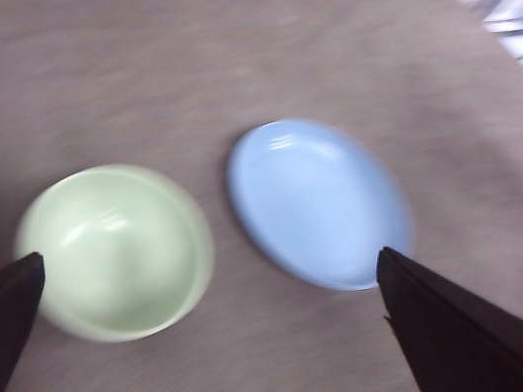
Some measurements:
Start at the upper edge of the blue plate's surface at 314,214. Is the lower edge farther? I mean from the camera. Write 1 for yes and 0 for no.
0
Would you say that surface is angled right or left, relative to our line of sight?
right
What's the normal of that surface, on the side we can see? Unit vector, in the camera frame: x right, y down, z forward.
(0.42, -0.52, -0.74)
